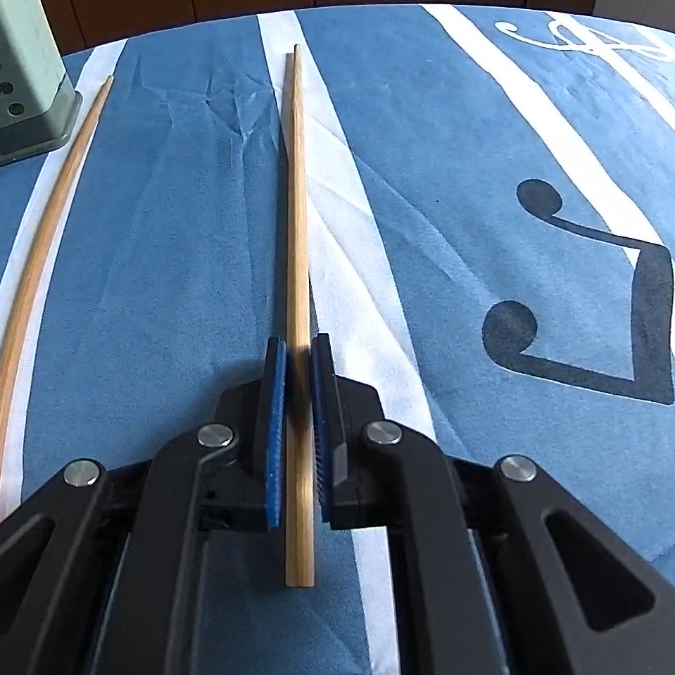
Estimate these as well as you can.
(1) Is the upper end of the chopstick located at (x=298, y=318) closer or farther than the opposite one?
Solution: Farther.
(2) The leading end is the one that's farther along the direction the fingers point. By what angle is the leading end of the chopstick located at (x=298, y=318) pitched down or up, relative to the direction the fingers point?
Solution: 36 deg up.
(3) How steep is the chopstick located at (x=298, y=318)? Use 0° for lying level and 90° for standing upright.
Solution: 0 deg.
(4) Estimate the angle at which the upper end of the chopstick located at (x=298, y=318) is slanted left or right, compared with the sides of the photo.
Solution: 0 deg.
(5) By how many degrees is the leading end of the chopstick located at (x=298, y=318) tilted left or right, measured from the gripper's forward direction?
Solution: 1 deg left.
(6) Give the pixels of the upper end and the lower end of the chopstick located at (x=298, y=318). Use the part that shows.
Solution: (x=296, y=45) and (x=300, y=586)
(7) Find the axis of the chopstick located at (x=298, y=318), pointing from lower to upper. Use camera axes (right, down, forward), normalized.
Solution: x=-0.05, y=-0.90, z=0.44
